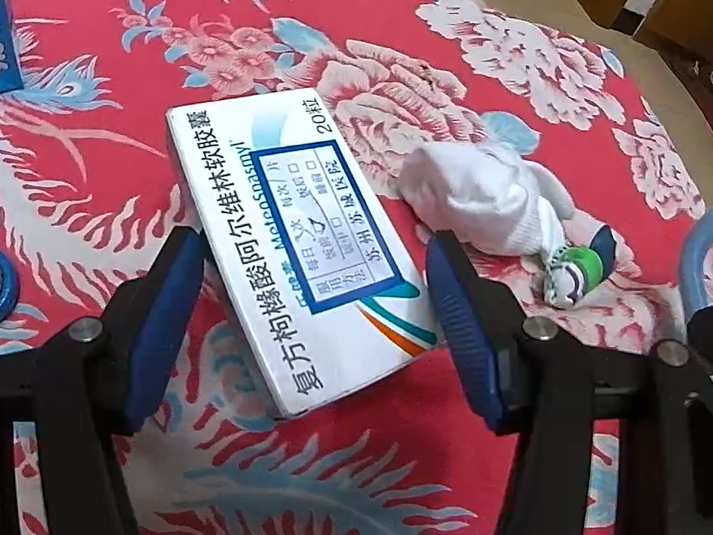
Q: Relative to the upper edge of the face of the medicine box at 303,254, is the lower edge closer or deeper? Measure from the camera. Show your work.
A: Normal (right, down, forward): [0.35, -0.32, -0.88]
Result: Closer.
